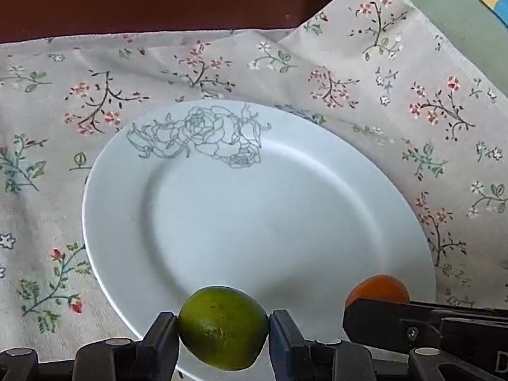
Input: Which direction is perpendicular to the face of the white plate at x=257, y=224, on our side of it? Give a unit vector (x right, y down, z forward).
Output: x=0.31, y=-0.66, z=-0.69
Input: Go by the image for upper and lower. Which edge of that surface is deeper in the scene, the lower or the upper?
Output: upper
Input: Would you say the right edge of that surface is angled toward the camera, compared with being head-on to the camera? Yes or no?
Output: no
